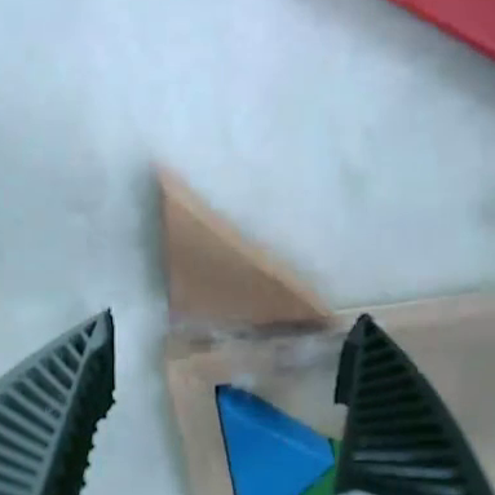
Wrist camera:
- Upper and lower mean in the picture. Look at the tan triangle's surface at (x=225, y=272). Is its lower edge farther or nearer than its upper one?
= farther
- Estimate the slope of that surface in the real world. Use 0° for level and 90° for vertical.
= 2 deg
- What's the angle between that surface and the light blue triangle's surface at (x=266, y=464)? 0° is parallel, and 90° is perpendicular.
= 2 deg
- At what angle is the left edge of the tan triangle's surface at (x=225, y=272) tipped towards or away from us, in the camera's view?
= 5 deg towards
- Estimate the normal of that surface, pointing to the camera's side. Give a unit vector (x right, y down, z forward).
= x=0.11, y=0.46, z=-0.88
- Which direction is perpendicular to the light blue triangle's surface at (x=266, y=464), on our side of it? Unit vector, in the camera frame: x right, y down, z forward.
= x=0.09, y=0.44, z=-0.90
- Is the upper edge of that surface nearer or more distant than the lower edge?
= nearer
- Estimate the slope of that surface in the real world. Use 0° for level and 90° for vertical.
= 4 deg
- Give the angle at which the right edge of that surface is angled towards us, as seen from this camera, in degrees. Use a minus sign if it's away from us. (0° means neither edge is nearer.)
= -7
